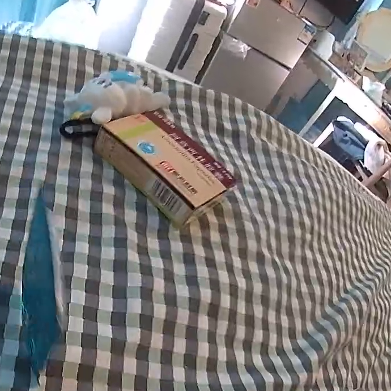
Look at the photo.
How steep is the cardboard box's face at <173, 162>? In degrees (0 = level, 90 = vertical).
1 degree
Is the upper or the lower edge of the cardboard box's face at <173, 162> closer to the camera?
lower
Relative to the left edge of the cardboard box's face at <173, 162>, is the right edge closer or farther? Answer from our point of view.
farther
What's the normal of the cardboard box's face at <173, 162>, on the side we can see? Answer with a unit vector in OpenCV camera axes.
(0.49, -0.63, -0.60)
